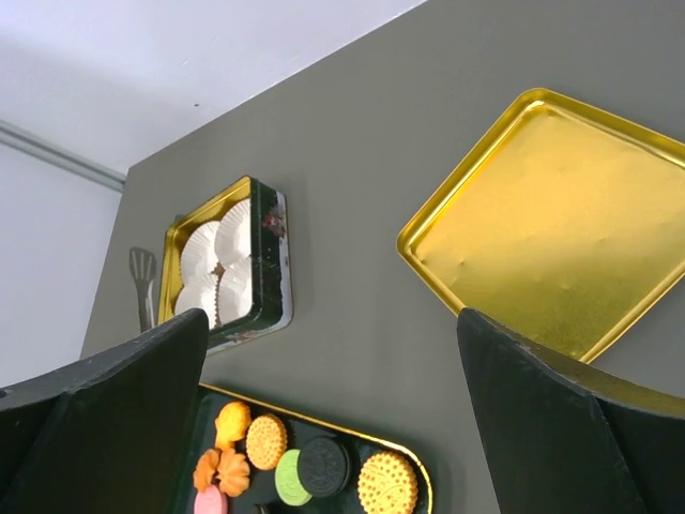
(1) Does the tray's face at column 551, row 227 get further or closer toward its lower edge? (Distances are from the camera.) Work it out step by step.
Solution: Normal (right, down, forward): (-0.61, -0.30, -0.74)
Result: closer
